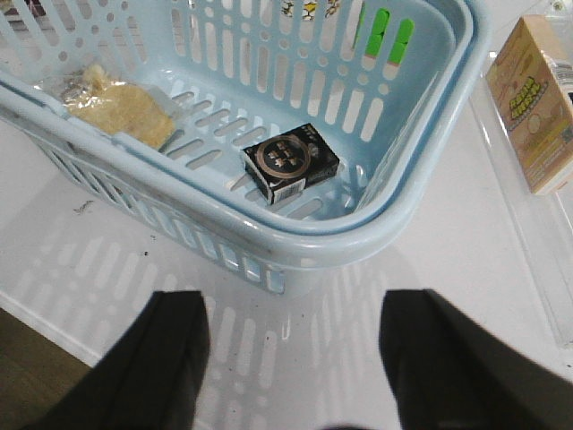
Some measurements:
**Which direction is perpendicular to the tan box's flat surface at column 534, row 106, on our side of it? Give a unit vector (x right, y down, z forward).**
x=-0.99, y=0.04, z=-0.11

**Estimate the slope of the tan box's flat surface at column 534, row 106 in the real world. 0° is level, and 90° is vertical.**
90°

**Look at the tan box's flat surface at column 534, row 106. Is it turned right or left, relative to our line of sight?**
left

